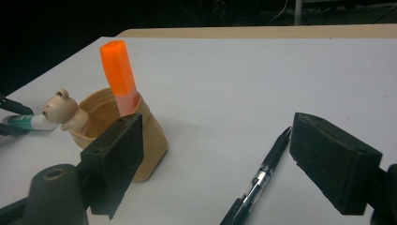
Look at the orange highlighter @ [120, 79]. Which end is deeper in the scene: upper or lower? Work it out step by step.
Ends: lower [131, 114]; upper [109, 41]
Axis, upper to lower (right, down, forward): [0.11, 0.87, 0.48]
Result: Lower.

